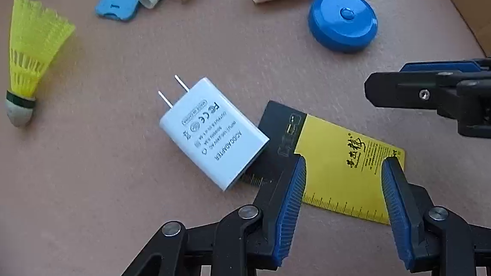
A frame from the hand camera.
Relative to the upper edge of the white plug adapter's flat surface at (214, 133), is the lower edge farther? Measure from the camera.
Nope

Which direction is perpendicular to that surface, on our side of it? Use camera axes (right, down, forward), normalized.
x=0.02, y=-0.18, z=-0.98

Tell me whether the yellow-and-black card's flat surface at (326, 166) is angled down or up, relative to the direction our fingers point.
Up

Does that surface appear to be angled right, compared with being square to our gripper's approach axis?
Yep

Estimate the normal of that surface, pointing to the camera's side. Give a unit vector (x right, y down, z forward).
x=0.00, y=-0.19, z=-0.98

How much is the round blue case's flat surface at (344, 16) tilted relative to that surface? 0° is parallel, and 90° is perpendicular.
2°

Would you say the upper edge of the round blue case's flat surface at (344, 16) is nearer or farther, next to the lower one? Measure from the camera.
Farther

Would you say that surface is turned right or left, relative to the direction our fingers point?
Right

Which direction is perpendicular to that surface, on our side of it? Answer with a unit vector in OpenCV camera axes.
x=0.02, y=-0.17, z=-0.98

